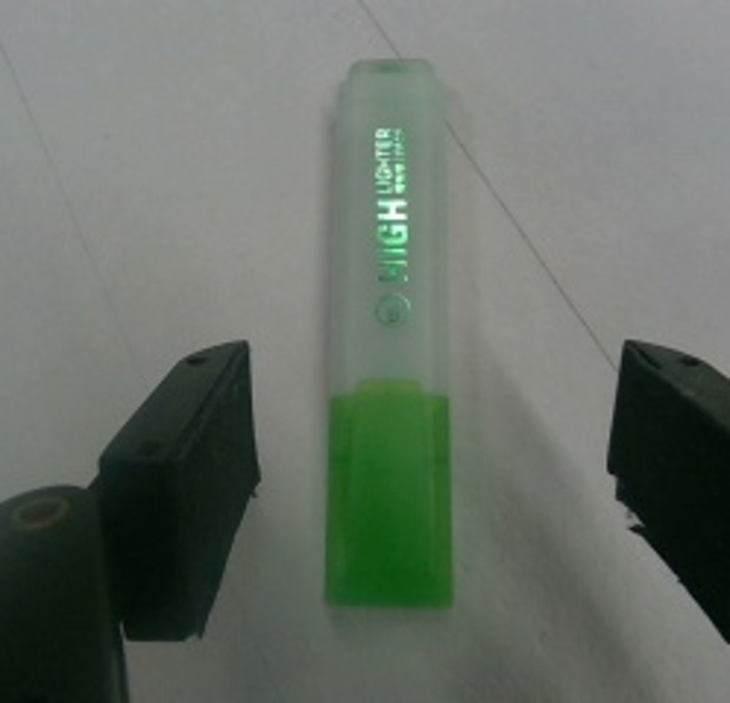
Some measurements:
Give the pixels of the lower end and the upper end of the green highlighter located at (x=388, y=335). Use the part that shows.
(x=384, y=605) and (x=392, y=60)
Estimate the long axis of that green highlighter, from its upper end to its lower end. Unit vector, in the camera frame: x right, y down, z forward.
x=-0.03, y=0.95, z=-0.31
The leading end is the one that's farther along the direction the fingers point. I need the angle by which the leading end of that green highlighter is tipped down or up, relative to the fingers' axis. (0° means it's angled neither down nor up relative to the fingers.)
Up by 54 degrees.
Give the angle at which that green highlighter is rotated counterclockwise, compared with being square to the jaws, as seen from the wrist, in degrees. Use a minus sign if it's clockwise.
-1
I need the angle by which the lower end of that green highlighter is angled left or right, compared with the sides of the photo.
Left by 1 degree.
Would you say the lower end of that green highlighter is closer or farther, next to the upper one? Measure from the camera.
Closer.
